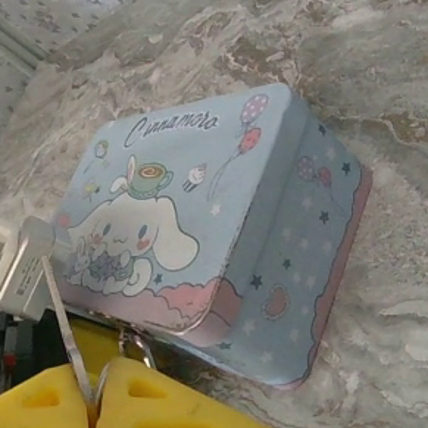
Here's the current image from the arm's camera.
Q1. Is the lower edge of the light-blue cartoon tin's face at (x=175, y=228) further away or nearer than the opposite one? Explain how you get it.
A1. Normal (right, down, forward): (-0.63, -0.48, -0.61)
Result: Nearer

